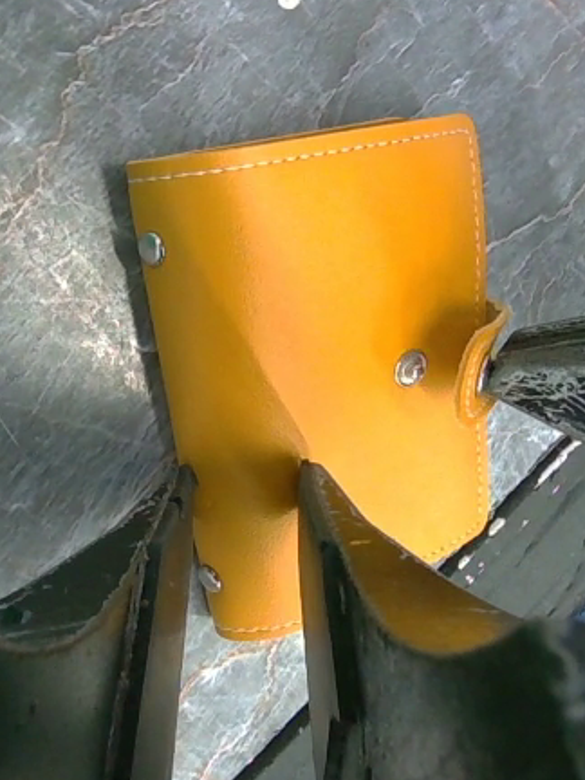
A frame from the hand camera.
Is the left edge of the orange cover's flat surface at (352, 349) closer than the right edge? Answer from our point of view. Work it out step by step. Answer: Normal (right, down, forward): (0.49, 0.26, -0.84)
Result: yes
